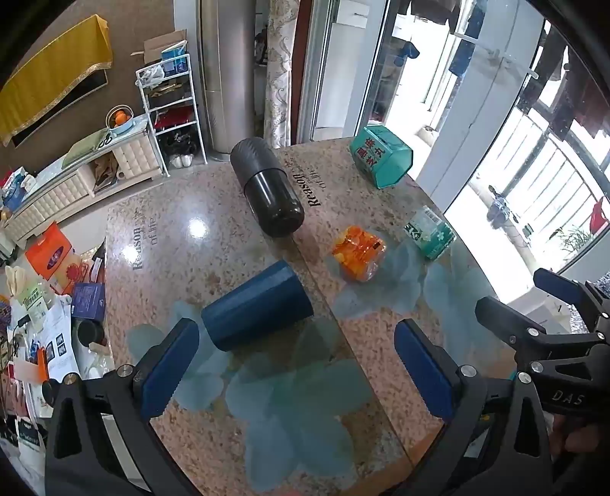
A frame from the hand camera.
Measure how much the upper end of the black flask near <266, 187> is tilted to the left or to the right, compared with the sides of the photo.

left by 26°

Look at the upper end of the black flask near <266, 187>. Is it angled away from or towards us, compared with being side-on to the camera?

away

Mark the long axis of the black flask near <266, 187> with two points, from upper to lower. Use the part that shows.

<243, 139> and <289, 235>

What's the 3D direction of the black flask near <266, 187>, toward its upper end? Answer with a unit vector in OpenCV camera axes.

[-0.42, -0.85, 0.31]

